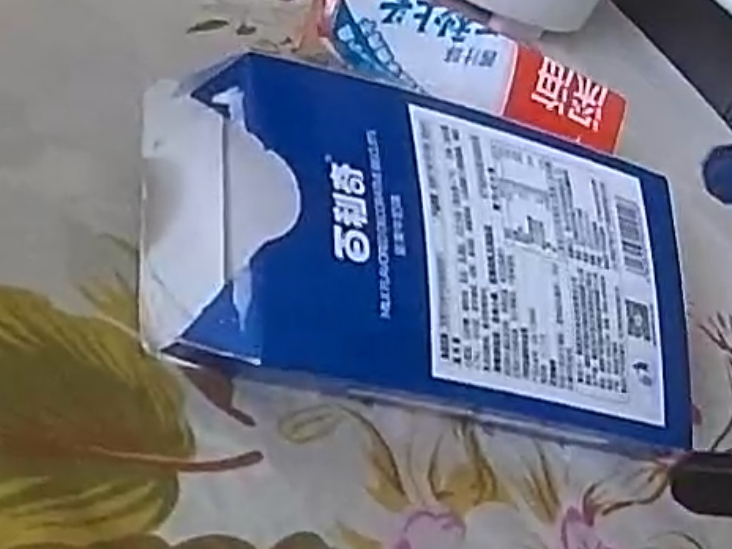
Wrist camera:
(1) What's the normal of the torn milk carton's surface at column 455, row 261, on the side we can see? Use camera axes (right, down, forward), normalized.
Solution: (0.48, -0.35, -0.81)
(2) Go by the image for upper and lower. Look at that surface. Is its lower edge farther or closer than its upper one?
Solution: Closer
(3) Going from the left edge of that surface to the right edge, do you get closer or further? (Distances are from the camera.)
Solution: Further
